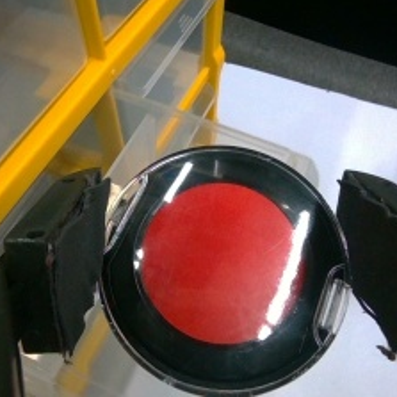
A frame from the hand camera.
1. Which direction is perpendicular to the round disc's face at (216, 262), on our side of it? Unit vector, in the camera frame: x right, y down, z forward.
[0.05, -0.37, -0.93]
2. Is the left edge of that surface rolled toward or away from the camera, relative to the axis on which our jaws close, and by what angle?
1° toward the camera
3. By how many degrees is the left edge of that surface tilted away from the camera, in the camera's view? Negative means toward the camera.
-6
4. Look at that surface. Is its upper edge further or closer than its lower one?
Further
